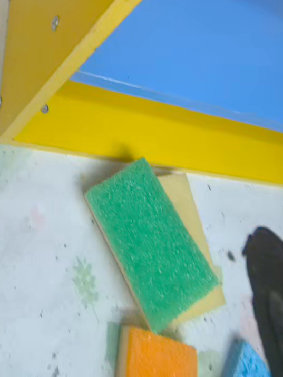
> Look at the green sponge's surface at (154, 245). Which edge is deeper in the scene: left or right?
Right
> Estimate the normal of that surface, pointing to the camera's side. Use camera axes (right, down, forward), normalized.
[0.24, -0.13, -0.96]
